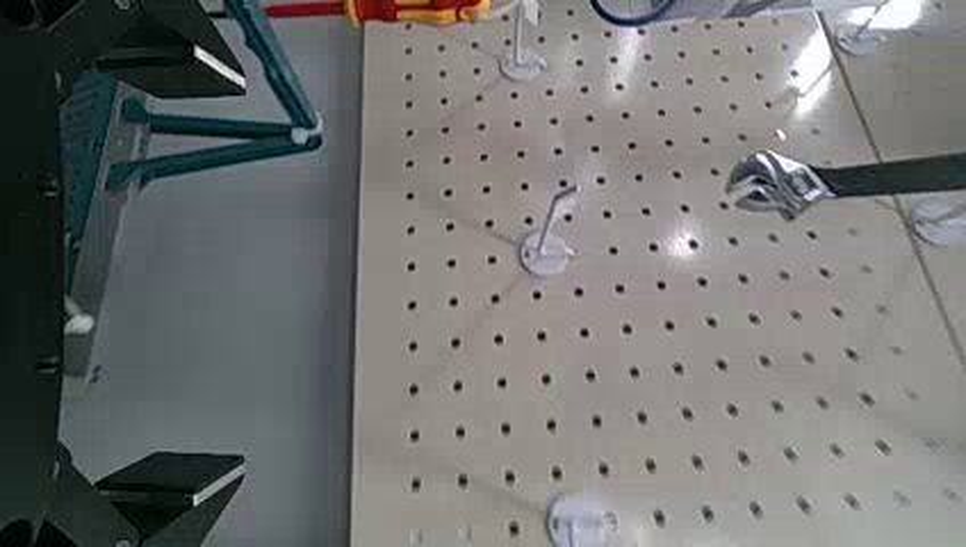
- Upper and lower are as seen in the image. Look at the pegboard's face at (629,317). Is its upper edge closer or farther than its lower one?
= Farther
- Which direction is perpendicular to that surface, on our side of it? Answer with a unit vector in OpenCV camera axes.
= (-0.04, -0.36, -0.93)
